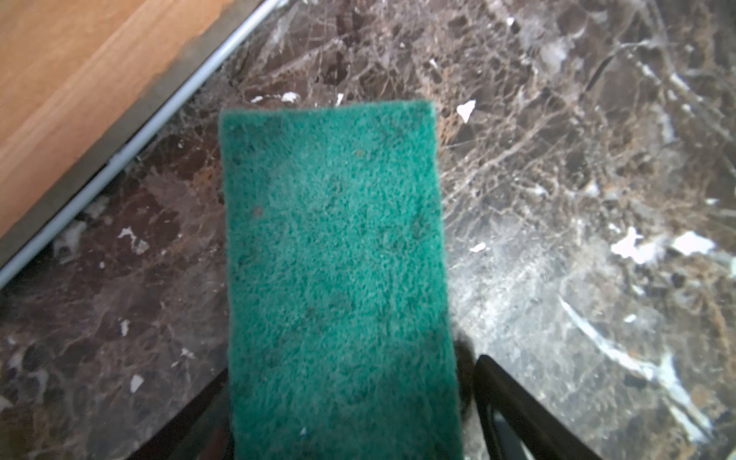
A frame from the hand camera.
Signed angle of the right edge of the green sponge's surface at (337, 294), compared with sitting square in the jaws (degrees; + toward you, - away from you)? 1
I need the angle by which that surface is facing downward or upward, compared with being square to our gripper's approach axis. Up by 31 deg
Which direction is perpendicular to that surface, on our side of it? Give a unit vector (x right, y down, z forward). (0.02, -0.05, -1.00)
